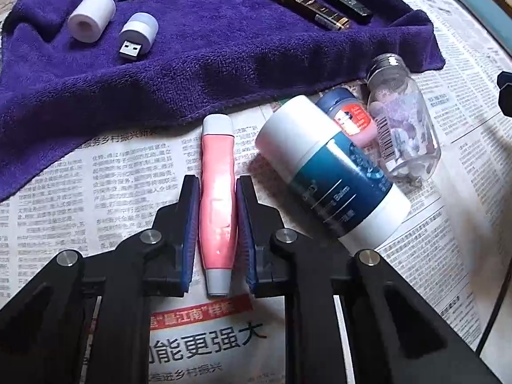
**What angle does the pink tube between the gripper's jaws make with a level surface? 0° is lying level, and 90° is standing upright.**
3 deg

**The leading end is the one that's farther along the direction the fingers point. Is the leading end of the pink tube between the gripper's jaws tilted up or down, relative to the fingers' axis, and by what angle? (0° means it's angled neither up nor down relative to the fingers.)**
up by 40 deg

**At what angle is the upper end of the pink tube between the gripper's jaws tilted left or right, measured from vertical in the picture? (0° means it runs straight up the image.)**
0 deg

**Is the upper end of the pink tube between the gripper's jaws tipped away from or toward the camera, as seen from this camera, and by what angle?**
away from the camera by 17 deg

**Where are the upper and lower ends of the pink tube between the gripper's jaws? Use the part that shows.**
column 218, row 113 and column 217, row 297

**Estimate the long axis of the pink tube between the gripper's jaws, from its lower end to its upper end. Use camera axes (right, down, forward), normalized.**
[-0.05, -0.95, 0.31]

